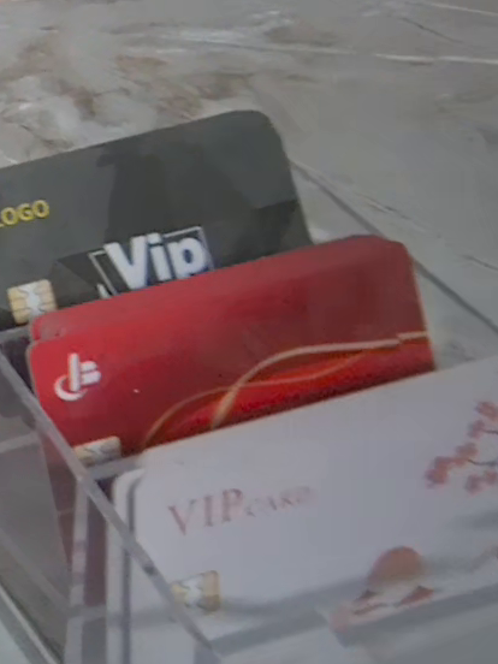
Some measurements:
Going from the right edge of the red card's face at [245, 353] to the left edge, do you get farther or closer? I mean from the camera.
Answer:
closer
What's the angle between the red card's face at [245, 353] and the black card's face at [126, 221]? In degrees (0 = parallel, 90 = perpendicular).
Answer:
1 degree
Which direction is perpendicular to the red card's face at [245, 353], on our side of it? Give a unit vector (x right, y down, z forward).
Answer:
x=0.70, y=-0.11, z=-0.70
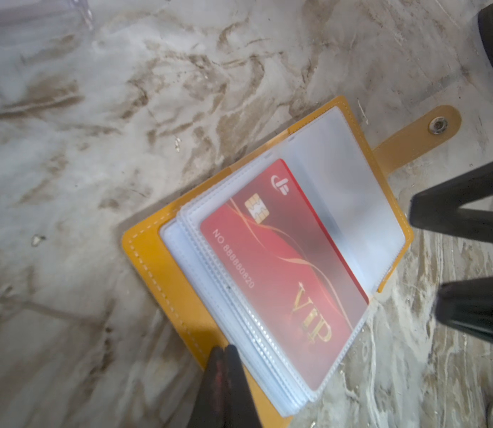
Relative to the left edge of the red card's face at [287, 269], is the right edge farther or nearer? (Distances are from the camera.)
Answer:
farther
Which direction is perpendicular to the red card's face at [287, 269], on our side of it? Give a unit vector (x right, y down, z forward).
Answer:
x=0.50, y=-0.20, z=-0.84
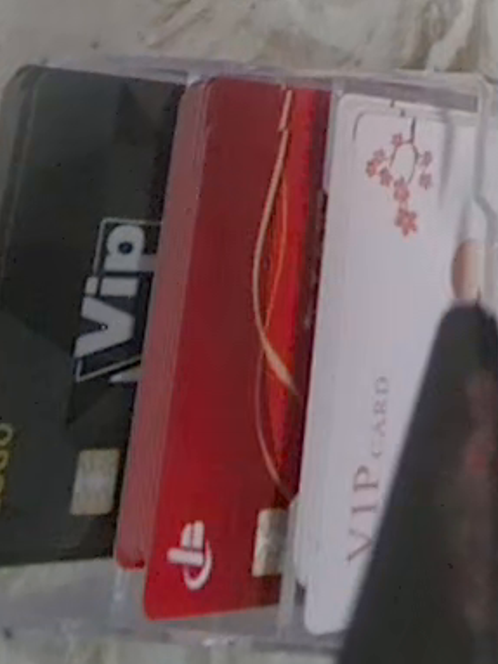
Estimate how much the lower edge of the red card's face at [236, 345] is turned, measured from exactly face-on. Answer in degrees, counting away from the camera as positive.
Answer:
7
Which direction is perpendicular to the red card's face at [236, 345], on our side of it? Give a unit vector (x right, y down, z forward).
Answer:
x=0.36, y=0.10, z=-0.93
